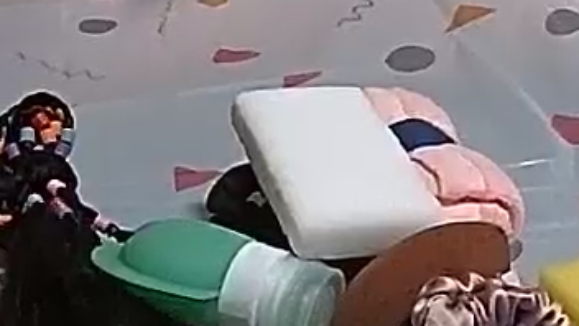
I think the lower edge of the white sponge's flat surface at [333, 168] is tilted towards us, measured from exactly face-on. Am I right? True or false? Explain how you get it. Normal (right, down, forward): [0.10, -0.82, -0.56]
Result: true
